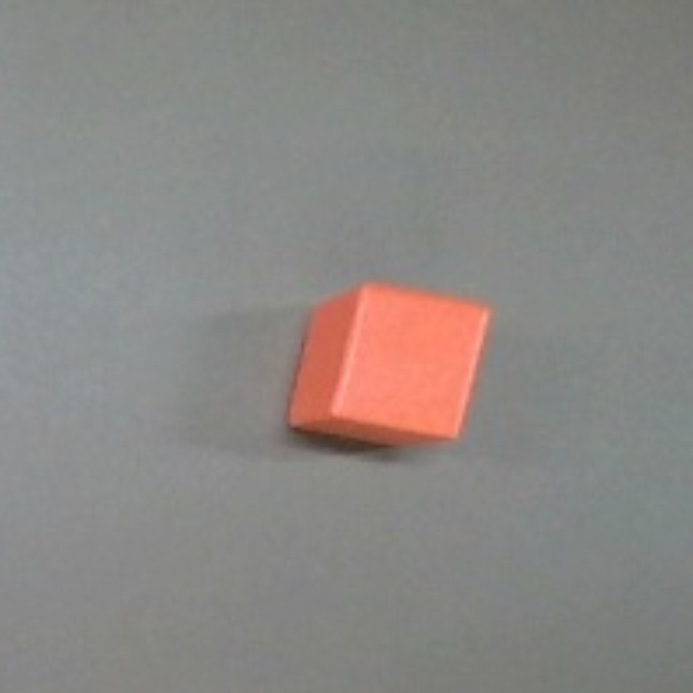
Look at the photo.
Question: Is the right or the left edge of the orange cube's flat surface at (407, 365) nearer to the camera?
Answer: Left

